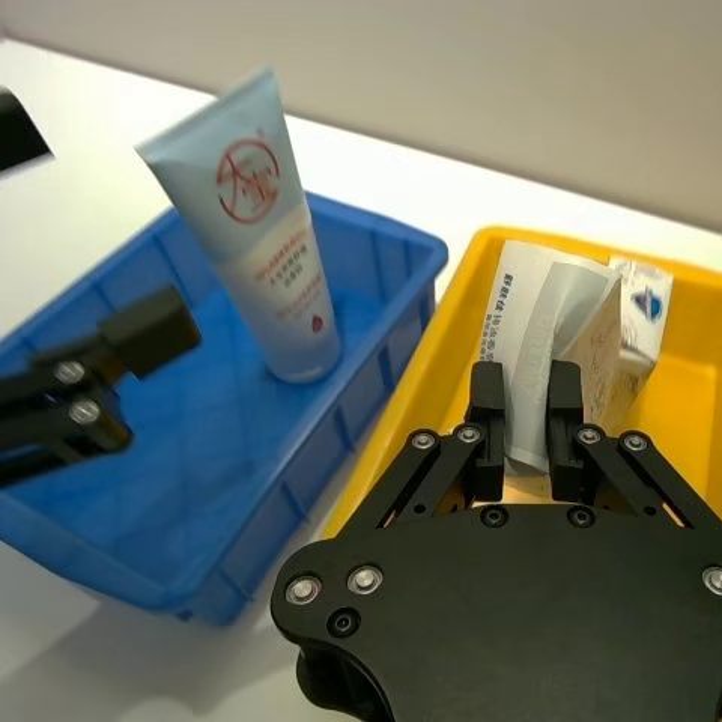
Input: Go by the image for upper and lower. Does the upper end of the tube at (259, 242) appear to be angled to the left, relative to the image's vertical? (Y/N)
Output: Y
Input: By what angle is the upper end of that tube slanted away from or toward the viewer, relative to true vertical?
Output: Toward the viewer by 1°
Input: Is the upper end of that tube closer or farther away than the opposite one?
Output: Closer
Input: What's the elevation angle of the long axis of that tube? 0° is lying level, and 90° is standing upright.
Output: 89°
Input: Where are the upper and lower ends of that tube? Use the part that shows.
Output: (192, 85) and (317, 377)
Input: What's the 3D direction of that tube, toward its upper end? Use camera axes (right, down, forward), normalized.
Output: [-0.18, -0.58, -0.79]
